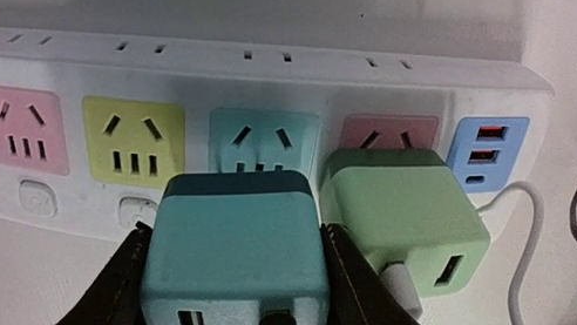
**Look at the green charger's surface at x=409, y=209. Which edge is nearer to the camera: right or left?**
left

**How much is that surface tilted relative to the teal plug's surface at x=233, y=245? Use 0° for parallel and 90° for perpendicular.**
5°

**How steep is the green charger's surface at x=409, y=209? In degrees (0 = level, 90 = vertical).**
87°

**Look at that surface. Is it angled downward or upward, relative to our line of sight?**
up

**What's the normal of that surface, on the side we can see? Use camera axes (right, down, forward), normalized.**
(0.11, -0.80, -0.59)

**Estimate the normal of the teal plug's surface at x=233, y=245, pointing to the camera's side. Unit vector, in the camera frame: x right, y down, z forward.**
(0.03, -0.79, -0.61)

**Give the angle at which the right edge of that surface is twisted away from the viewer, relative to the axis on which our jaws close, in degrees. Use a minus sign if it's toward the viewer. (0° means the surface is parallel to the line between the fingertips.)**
-1

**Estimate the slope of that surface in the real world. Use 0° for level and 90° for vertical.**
87°

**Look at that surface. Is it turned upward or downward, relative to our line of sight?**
up

